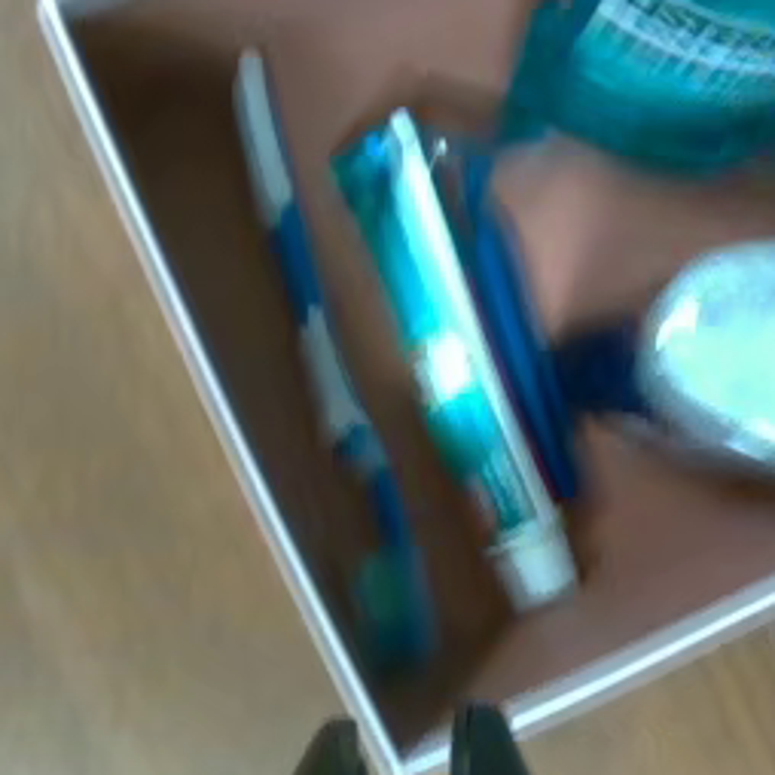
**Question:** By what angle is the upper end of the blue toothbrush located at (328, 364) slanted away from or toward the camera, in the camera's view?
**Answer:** Away by 4 deg.

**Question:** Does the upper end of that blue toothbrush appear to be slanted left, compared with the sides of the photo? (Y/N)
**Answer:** Y

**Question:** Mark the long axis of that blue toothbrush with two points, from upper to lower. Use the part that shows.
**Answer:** (230, 56) and (424, 662)

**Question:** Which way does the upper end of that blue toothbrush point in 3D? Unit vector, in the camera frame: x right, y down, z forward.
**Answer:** [-0.30, -0.95, 0.02]

